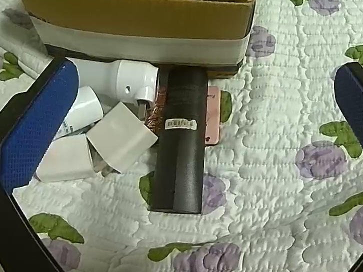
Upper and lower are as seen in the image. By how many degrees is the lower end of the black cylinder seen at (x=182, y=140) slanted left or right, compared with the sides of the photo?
Left by 5°
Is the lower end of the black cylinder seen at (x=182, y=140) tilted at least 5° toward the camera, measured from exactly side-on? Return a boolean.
True
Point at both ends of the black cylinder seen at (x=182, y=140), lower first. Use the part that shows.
(x=176, y=214) and (x=189, y=66)
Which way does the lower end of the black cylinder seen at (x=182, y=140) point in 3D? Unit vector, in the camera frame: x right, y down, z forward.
x=-0.09, y=0.92, z=-0.39
